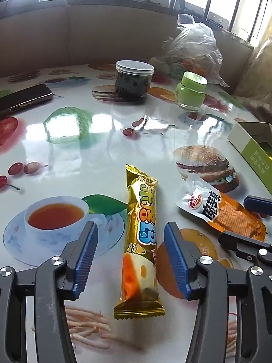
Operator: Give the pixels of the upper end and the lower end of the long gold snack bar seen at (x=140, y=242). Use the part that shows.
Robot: (x=141, y=164) and (x=138, y=319)
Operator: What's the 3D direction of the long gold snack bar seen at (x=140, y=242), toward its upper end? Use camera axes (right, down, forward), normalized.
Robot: [0.02, -0.77, 0.64]
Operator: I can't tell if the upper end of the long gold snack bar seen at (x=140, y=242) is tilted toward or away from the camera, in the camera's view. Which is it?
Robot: away
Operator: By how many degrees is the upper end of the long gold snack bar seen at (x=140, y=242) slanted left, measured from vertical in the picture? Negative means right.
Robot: -1
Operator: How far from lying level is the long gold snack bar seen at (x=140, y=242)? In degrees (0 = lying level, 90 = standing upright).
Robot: 2°
